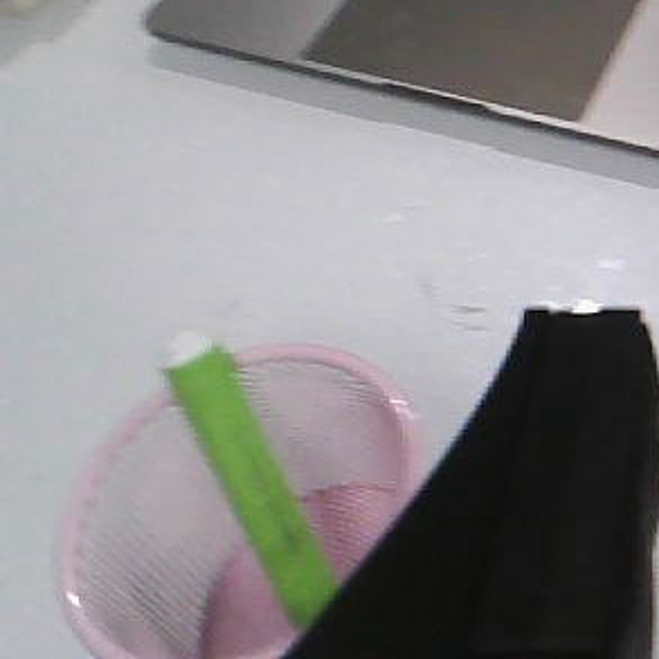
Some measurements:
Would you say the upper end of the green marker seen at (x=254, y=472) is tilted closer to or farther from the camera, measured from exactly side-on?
closer to the camera

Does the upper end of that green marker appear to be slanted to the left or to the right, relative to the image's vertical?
to the left

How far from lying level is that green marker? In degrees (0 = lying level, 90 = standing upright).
56°

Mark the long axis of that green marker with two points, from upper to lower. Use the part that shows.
(x=190, y=331) and (x=319, y=618)

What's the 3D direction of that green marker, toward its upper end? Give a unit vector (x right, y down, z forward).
[-0.35, -0.84, -0.42]

